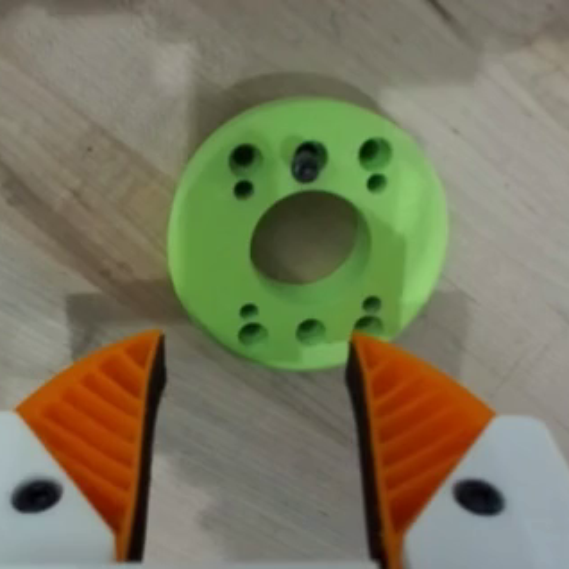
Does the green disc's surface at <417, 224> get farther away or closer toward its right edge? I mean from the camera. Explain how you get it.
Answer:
Normal (right, down, forward): x=0.12, y=0.38, z=-0.92
Result: farther away
